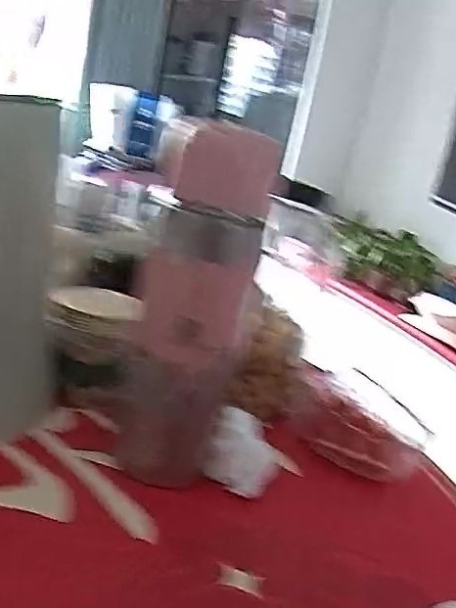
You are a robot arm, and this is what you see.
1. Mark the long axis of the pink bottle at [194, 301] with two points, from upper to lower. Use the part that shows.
[233, 124] and [150, 483]
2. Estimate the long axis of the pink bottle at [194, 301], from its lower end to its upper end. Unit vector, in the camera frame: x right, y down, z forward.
x=0.26, y=-0.95, z=-0.19
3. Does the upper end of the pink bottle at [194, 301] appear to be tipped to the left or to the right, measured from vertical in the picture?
Right
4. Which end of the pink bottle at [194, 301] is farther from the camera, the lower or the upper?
The lower end
